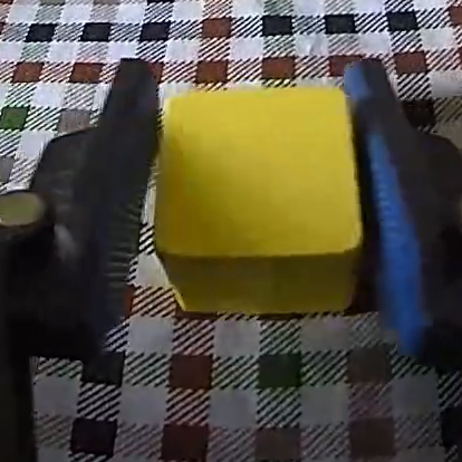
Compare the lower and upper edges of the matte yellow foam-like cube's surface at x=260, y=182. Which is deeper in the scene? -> Upper.
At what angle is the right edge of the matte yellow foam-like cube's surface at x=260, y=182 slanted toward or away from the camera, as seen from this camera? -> 4 degrees toward.
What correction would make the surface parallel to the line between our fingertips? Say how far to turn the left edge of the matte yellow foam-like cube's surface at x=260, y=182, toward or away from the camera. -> Turn it 5 degrees toward the camera.
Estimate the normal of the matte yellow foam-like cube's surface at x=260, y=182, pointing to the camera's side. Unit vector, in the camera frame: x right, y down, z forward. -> x=-0.09, y=-0.39, z=-0.92
